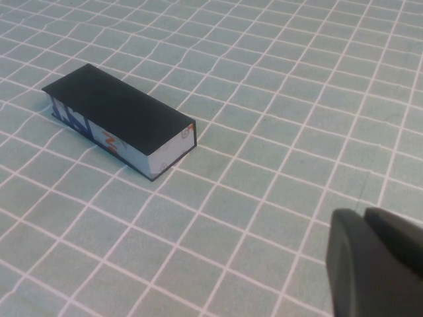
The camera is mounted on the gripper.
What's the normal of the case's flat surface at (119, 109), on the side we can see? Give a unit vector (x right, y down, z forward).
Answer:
x=-0.03, y=-0.70, z=-0.72
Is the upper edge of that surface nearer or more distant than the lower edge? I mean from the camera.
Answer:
More distant
